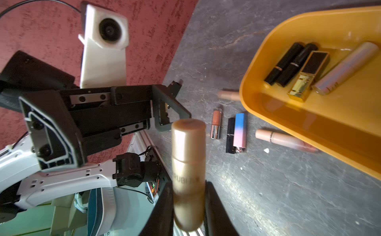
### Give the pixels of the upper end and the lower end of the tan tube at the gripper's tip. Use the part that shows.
column 190, row 118 and column 187, row 231

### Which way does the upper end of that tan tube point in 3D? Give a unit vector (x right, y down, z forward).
x=0.03, y=-0.98, z=-0.20

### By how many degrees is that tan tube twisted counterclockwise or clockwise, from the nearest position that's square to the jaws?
1 degree clockwise

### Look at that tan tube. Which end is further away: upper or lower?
The lower end

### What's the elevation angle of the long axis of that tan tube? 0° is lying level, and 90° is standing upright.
20 degrees

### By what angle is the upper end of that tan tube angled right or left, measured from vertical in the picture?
2 degrees right

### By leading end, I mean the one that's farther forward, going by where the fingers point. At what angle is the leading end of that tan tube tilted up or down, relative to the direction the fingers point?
74 degrees up

